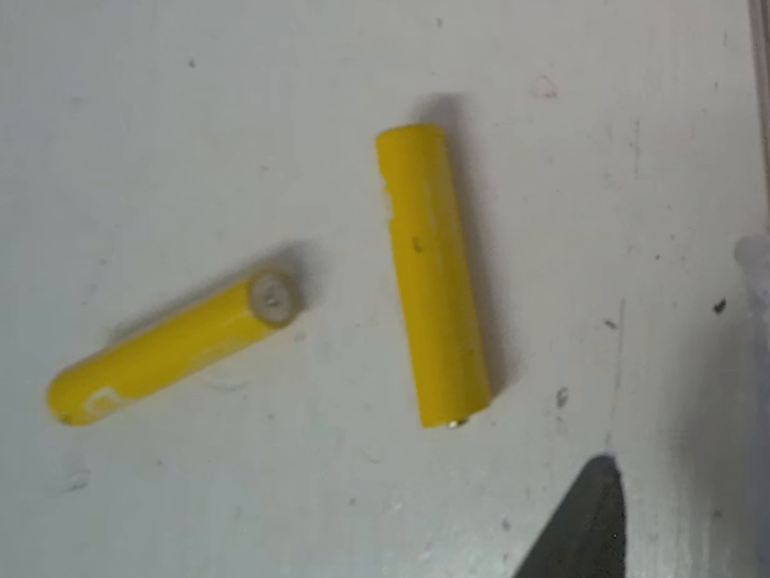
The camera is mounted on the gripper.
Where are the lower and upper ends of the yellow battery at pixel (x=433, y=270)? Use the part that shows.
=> (x=460, y=422) and (x=408, y=126)
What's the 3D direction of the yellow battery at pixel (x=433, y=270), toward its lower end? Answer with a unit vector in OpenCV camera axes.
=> (0.21, 0.98, -0.04)
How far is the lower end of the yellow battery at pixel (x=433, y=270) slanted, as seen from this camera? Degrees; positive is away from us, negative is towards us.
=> -3
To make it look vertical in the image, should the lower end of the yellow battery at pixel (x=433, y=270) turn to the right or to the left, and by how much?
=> Turn it 10° left.
